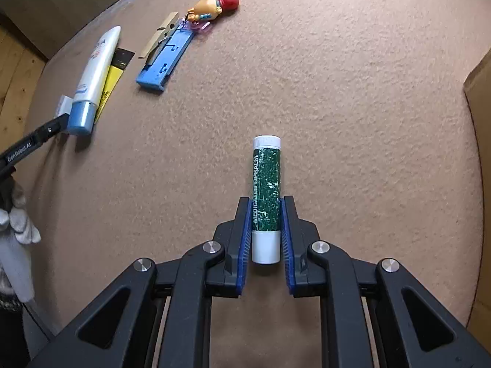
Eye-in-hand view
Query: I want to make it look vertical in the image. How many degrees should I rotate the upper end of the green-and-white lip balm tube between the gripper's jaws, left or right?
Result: Turn it left by 2°.
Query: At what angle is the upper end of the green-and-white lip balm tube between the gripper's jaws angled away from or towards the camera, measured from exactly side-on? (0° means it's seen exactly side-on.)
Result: Away by 4°.
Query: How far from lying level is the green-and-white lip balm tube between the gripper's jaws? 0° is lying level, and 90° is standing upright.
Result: 3°.
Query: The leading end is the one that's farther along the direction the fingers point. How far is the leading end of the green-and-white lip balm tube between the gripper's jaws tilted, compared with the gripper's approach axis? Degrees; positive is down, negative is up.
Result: -57
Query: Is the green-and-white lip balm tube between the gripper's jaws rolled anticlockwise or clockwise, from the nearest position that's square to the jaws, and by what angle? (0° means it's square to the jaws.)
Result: Clockwise by 2°.
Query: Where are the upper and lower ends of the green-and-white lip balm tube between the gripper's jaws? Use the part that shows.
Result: (267, 135) and (264, 264)
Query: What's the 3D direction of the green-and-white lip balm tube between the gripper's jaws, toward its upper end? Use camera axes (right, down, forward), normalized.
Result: (0.05, -0.99, 0.14)
